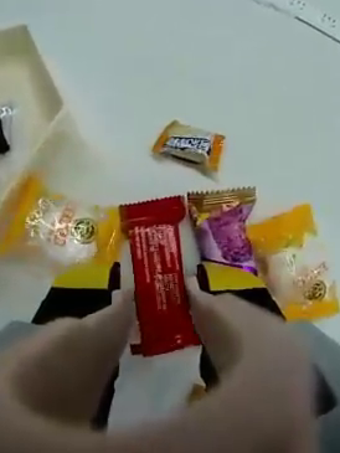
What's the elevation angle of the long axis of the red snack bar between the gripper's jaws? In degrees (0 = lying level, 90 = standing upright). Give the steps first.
Ends: lower (170, 354); upper (146, 199)
Axis, upper to lower (right, down, forward): (0.16, 0.98, -0.12)
Up: (0.01, -0.19, -0.98)
Result: 4°
